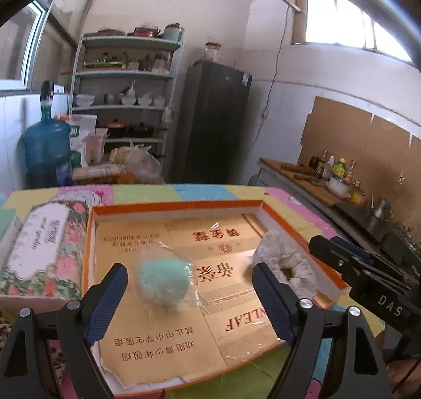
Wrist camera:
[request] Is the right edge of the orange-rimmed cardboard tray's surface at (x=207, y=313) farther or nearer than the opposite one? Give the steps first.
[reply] Normal (right, down, forward): x=0.22, y=-0.86, z=-0.46
Result: Farther
